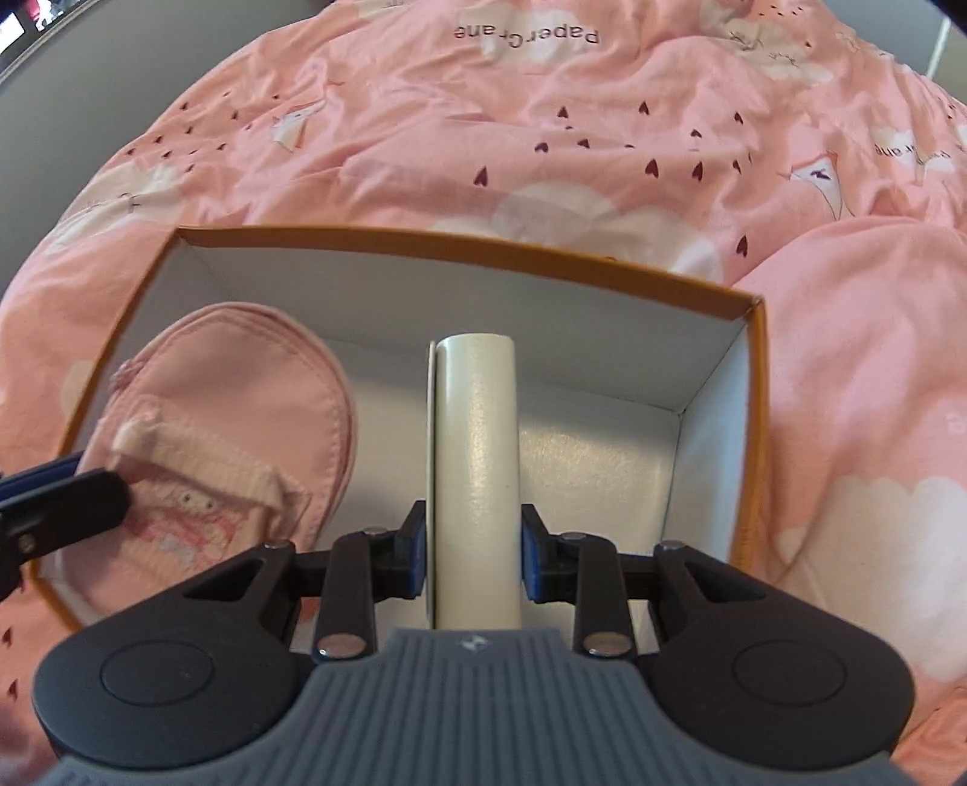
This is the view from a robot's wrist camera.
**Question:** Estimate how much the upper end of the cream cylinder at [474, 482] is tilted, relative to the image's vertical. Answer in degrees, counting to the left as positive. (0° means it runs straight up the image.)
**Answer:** 2

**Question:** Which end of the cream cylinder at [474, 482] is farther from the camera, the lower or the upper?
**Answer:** The upper end

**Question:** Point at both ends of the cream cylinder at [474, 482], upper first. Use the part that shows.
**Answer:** [469, 333] and [479, 630]

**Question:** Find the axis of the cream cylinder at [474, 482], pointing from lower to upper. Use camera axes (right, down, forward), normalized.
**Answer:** (-0.04, -0.93, 0.37)

